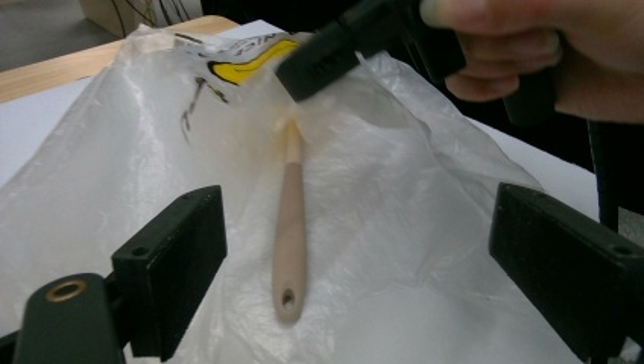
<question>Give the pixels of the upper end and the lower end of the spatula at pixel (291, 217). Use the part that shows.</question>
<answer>(294, 119) and (288, 322)</answer>
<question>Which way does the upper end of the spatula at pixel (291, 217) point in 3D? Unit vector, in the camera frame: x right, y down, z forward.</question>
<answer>(-0.04, -0.70, 0.71)</answer>
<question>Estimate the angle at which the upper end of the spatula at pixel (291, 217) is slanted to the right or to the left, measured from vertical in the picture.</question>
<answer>right by 2°</answer>
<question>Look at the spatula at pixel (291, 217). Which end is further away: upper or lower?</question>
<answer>upper</answer>
